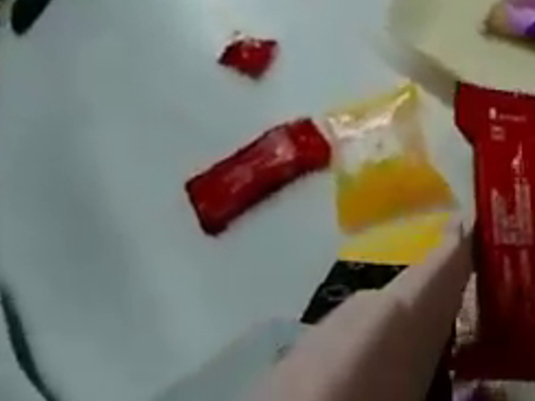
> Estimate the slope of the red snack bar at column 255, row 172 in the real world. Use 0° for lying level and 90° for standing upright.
1 degree
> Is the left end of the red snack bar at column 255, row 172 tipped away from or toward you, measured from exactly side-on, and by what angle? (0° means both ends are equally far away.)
13 degrees away
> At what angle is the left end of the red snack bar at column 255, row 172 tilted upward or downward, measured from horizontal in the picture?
32 degrees down
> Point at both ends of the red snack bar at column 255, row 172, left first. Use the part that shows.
column 191, row 211 and column 321, row 131
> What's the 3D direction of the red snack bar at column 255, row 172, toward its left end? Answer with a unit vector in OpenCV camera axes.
x=-0.82, y=0.52, z=0.23
